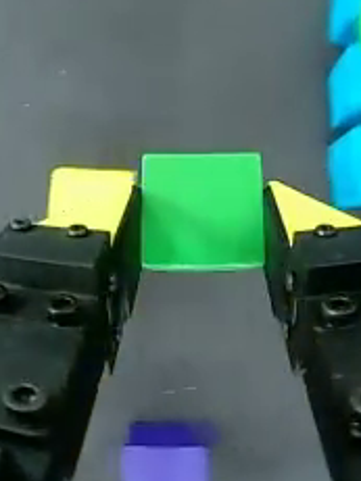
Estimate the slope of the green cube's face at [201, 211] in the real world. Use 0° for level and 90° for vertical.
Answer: 4 degrees
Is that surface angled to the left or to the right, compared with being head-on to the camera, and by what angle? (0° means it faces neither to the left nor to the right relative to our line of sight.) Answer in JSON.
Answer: {"direction": "none", "degrees": 0}
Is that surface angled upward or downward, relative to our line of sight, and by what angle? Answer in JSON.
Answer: {"direction": "up", "degrees": 8}
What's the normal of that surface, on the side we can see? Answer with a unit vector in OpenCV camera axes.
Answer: (-0.04, -0.06, -1.00)
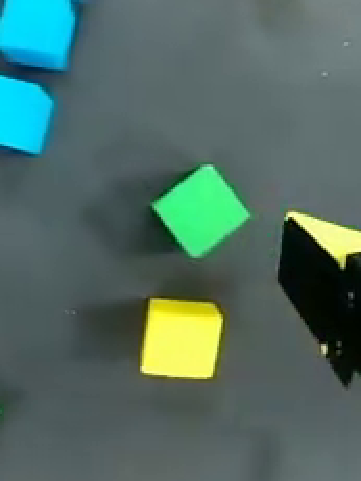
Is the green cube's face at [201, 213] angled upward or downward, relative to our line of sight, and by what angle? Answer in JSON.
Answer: {"direction": "down", "degrees": 1}
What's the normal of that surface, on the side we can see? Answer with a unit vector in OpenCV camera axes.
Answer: (0.08, 0.09, -0.99)
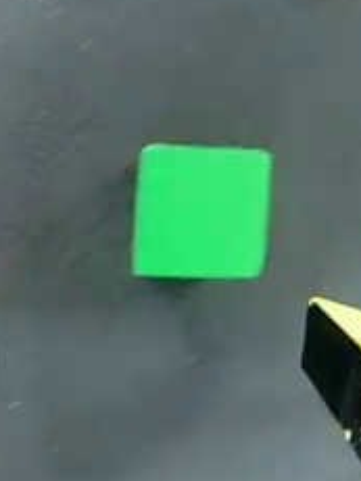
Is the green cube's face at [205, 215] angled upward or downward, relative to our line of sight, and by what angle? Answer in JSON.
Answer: {"direction": "down", "degrees": 4}
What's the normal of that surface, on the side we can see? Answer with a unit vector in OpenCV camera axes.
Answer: (0.10, 0.12, -0.99)
